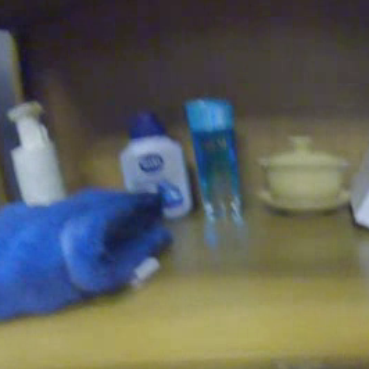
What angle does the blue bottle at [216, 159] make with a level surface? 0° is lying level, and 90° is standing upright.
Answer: 83°
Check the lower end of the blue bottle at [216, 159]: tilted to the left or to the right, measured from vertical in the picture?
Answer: to the right
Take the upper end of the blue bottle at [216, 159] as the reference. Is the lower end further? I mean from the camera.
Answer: yes
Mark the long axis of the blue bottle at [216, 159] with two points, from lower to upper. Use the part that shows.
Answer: [225, 224] and [206, 97]
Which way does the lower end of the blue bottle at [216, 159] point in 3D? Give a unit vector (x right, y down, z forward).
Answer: [0.17, 0.95, 0.26]
